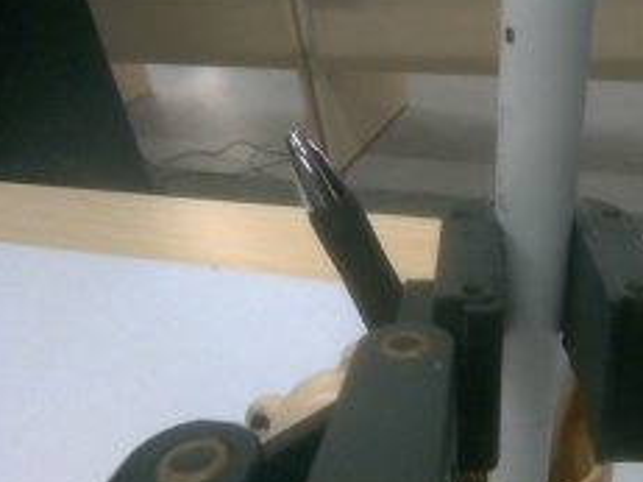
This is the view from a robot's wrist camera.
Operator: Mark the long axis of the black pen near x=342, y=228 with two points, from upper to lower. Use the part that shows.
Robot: x=291, y=133 and x=392, y=320
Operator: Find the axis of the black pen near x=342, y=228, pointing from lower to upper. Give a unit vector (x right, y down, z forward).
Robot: x=-0.47, y=-0.86, z=-0.21
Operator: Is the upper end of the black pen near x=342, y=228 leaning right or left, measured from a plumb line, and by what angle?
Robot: 16 degrees left
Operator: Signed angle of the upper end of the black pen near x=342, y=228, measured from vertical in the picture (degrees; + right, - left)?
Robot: -28
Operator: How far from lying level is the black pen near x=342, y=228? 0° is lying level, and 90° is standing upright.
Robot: 65 degrees
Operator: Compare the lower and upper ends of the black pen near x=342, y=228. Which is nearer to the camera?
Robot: upper
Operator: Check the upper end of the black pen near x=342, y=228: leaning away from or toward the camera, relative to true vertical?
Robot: away
